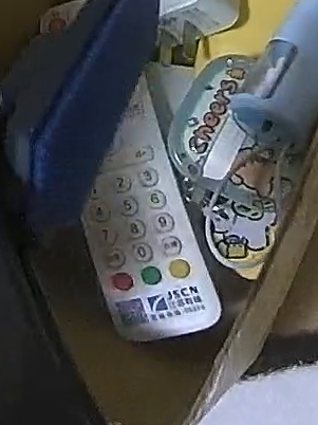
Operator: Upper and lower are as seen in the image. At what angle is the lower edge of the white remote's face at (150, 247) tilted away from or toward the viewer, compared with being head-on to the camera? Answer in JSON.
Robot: {"direction": "toward", "degrees": 1}
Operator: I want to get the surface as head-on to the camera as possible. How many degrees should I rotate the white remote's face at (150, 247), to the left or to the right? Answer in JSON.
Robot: {"turn": "right", "degrees": 18}
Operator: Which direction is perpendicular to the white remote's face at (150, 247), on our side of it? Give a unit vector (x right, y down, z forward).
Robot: [-0.30, -0.08, -0.95]
